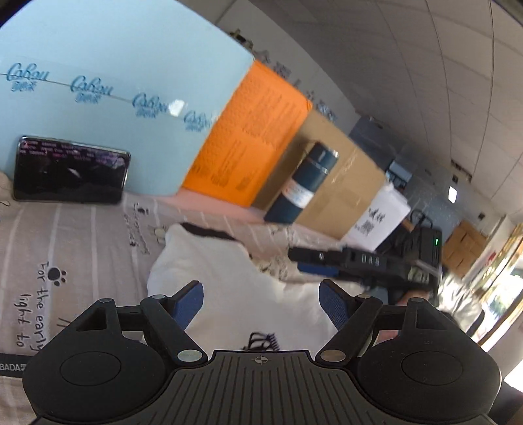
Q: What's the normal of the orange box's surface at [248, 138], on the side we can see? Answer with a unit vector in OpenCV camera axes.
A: [0.43, 0.54, -0.72]
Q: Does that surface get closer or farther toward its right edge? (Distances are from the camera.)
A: farther
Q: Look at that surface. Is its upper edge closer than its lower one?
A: yes
